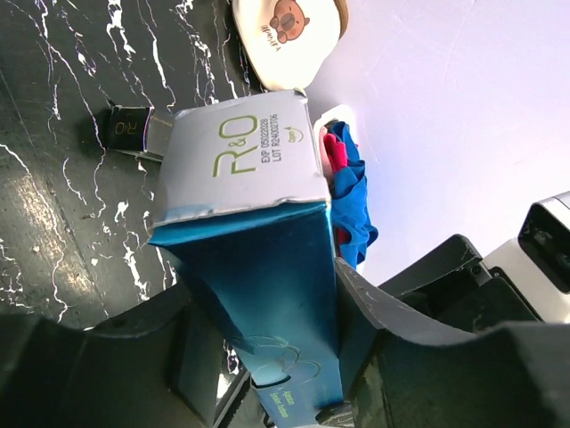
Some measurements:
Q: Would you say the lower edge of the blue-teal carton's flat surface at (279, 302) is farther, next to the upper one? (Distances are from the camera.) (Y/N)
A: Y
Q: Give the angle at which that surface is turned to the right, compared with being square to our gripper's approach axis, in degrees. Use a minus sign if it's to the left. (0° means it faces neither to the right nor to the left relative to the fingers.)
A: 8
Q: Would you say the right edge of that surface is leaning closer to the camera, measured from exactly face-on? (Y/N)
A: N
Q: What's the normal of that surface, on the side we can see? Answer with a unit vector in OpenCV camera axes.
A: [0.13, 0.68, -0.72]
